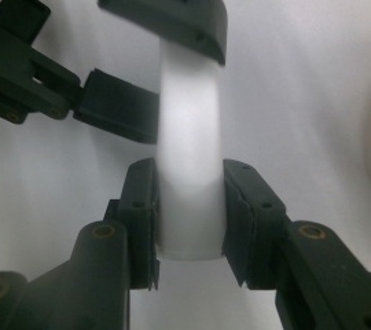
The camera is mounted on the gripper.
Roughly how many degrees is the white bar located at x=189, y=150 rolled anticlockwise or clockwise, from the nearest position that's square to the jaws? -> anticlockwise by 1 degree
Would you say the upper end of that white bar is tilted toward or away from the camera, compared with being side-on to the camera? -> away
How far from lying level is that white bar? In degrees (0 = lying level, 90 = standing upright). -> 5 degrees
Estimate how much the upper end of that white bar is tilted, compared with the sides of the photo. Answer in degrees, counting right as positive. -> -1
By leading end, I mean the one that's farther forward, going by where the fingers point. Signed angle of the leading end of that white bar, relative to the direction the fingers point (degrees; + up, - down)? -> 67
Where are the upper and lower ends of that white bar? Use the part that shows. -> x=187, y=38 and x=191, y=259
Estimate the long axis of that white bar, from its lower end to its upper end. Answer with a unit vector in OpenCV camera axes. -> x=-0.02, y=-1.00, z=0.09
